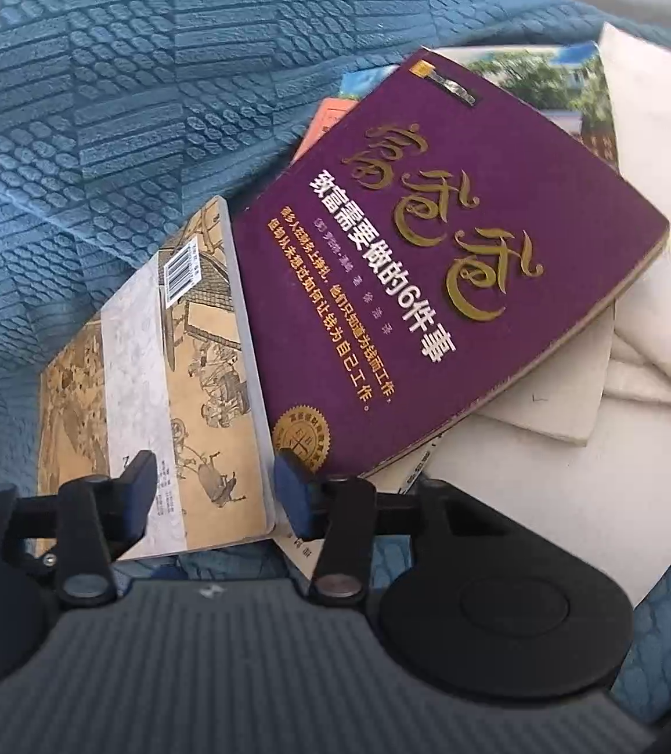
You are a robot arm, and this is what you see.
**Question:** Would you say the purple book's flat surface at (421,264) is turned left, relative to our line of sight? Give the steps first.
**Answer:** Normal (right, down, forward): x=-0.47, y=-0.22, z=-0.85
Result: yes

